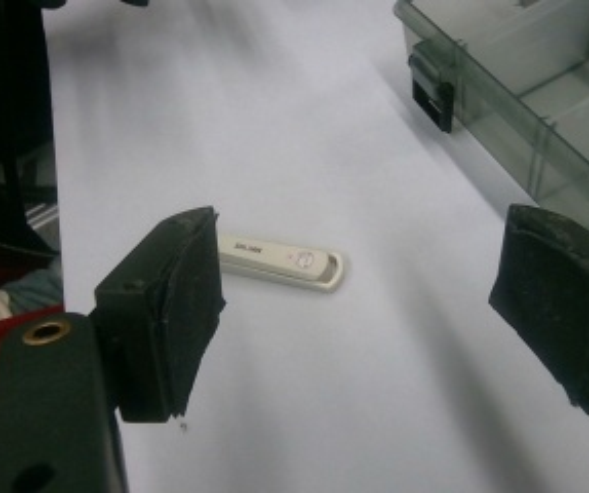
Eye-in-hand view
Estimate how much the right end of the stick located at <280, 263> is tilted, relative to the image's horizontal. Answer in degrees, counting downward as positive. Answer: 11
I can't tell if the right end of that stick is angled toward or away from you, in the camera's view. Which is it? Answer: Toward
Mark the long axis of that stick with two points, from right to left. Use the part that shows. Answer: <343, 275> and <214, 251>
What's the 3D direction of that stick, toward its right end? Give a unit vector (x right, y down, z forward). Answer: (0.93, 0.16, -0.33)
